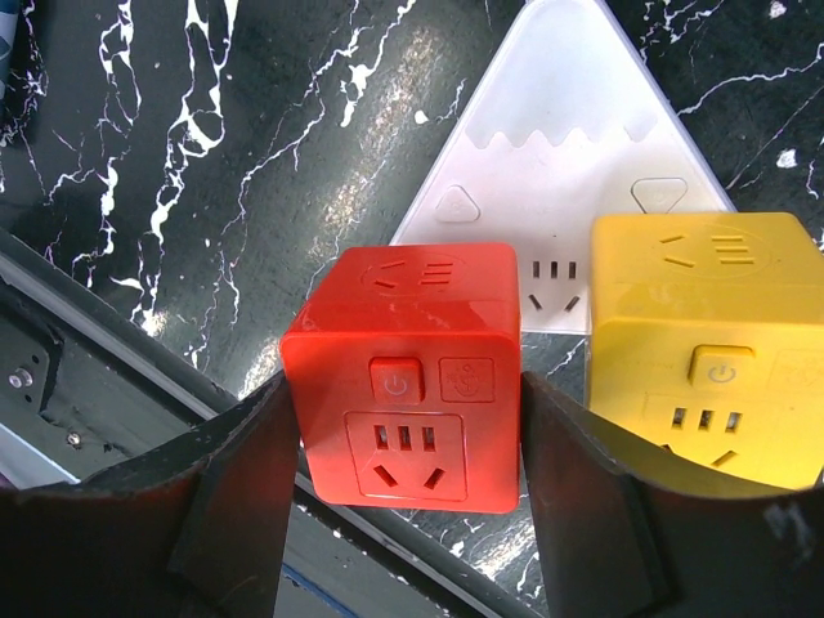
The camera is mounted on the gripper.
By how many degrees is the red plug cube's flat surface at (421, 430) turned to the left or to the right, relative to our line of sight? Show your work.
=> Normal (right, down, forward): [-0.18, 0.45, -0.88]
Result: 12 degrees to the left
